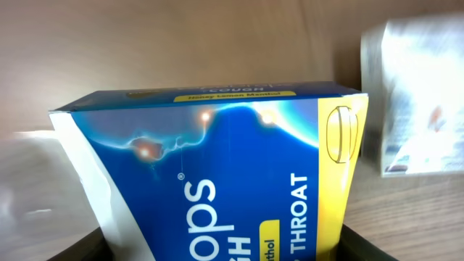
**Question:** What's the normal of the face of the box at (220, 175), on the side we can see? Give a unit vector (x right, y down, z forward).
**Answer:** x=0.01, y=0.25, z=-0.97

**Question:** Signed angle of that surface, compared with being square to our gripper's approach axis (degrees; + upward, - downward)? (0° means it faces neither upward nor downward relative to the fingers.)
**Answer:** 10

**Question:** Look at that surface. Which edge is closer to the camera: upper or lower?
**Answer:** Upper

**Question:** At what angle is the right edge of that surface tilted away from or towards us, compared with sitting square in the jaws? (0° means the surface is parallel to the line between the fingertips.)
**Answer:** Away by 1°

